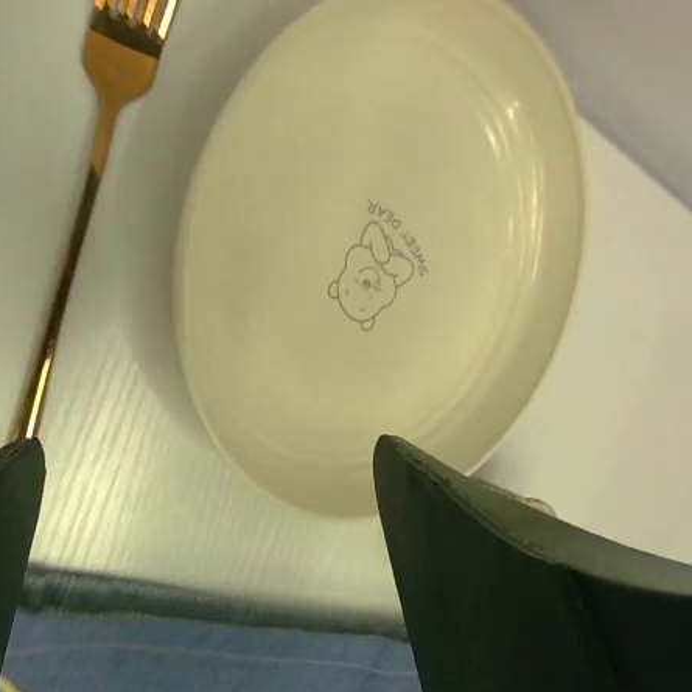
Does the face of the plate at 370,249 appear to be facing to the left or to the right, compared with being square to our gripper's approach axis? To the right
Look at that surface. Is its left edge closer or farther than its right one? Closer
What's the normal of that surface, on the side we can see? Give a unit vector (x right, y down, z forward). (0.63, 0.21, -0.75)
